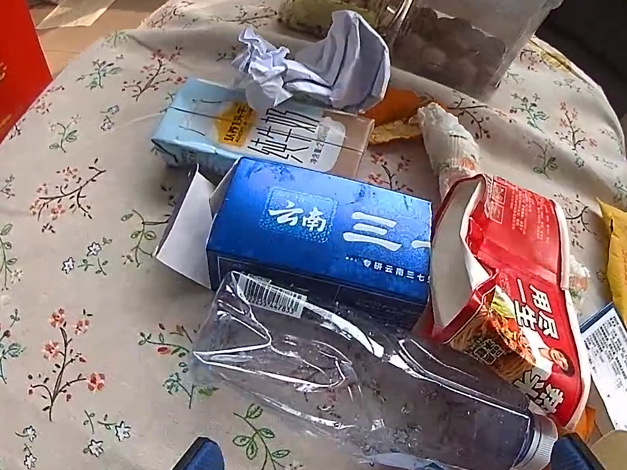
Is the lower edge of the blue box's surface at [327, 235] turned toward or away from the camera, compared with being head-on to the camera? Toward the camera.
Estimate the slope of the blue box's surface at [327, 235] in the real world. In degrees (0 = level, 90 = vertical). 1 degree.
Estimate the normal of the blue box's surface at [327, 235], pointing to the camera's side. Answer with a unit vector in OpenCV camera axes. x=0.12, y=-0.43, z=-0.89
